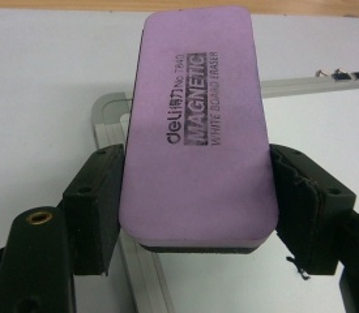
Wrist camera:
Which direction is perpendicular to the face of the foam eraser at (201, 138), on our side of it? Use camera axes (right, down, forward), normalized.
x=-0.03, y=-0.44, z=-0.90
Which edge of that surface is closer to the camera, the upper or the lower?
The lower edge
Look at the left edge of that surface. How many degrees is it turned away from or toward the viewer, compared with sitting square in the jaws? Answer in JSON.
{"direction": "away", "degrees": 4}
